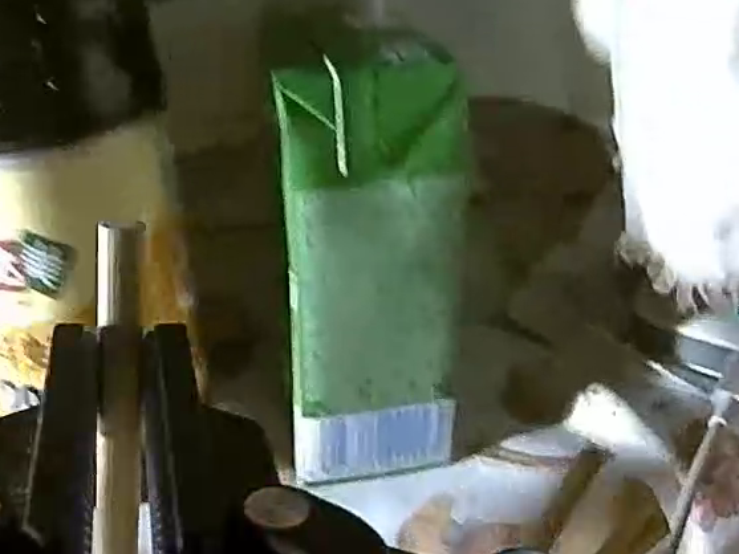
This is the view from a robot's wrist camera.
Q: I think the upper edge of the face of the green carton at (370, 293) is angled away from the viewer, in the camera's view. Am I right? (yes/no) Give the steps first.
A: Normal (right, down, forward): x=0.17, y=0.48, z=-0.86
Result: No
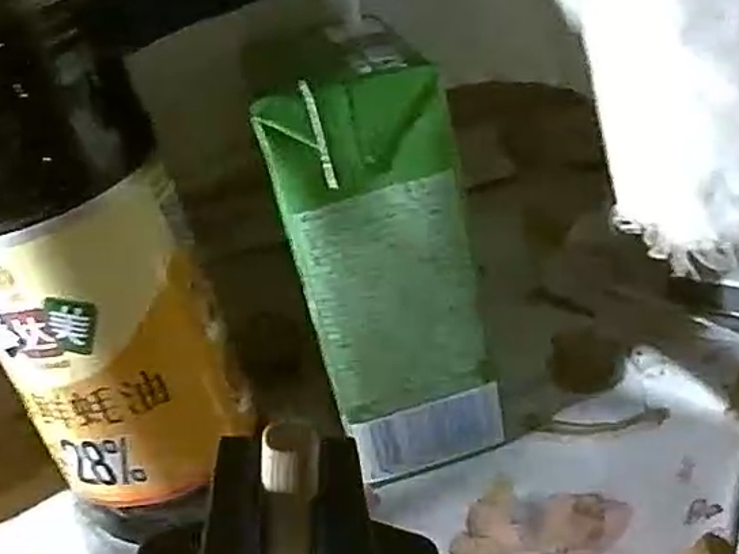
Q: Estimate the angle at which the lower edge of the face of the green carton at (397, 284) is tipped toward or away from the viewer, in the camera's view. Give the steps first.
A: Normal (right, down, forward): x=0.16, y=0.47, z=-0.87
Result: 29 degrees away from the viewer
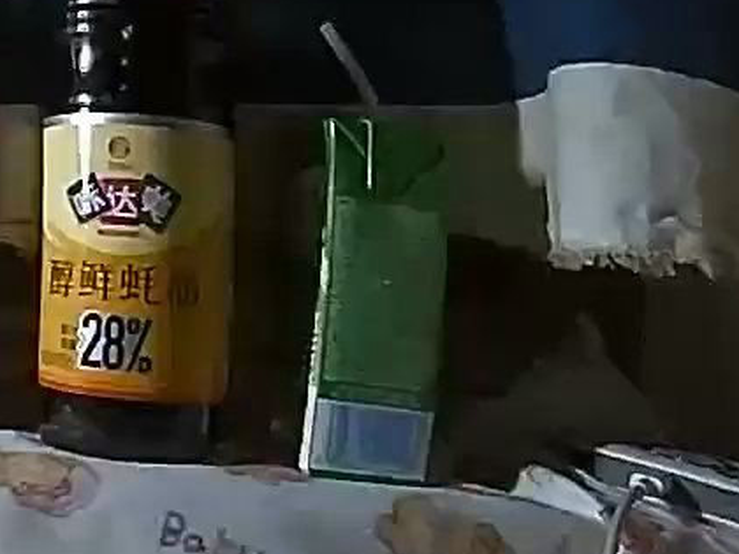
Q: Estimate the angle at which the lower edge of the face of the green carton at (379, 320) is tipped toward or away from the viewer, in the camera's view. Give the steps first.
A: Normal (right, down, forward): x=0.32, y=0.01, z=-0.95
Result: 3 degrees away from the viewer
